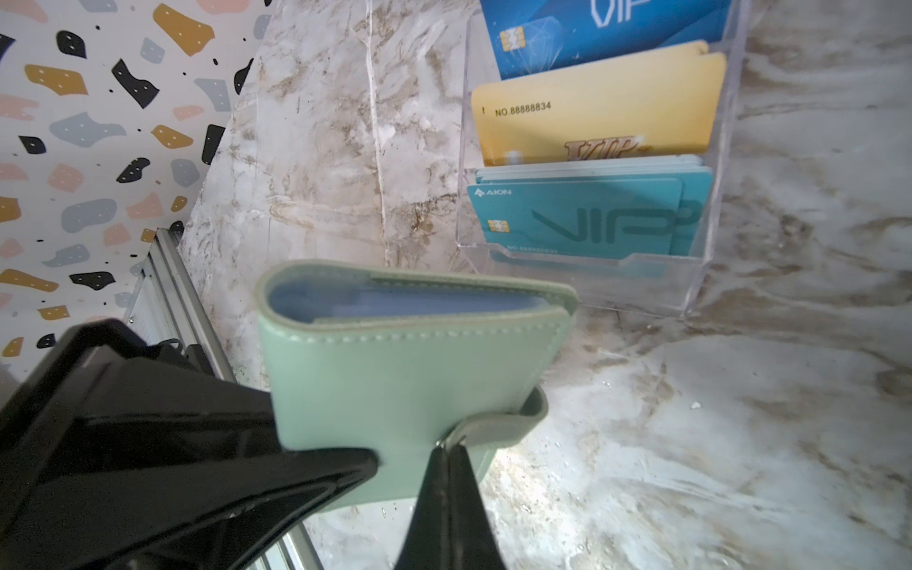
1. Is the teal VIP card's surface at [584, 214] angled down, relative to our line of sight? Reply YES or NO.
YES
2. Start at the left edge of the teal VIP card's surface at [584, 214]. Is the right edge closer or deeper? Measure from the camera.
Closer
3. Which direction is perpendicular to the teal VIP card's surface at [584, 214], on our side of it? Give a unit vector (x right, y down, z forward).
[-0.38, 0.81, -0.46]
